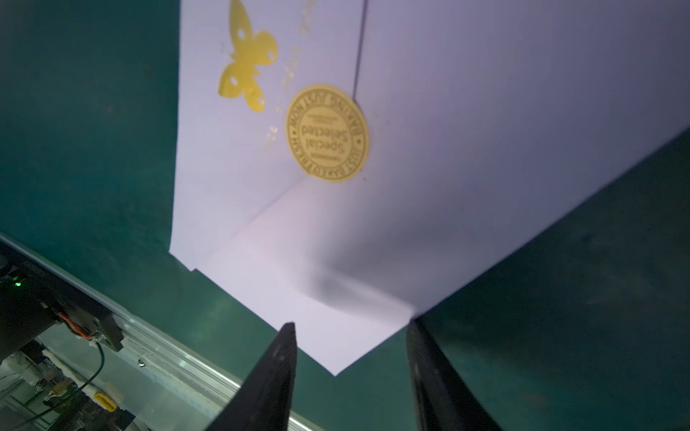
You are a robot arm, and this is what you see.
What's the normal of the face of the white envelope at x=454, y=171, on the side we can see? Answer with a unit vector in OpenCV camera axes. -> (-0.35, 0.52, -0.78)
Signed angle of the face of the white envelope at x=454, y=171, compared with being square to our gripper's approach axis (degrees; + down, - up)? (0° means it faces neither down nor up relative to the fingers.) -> 4
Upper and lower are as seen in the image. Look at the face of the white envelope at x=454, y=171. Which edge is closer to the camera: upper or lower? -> upper
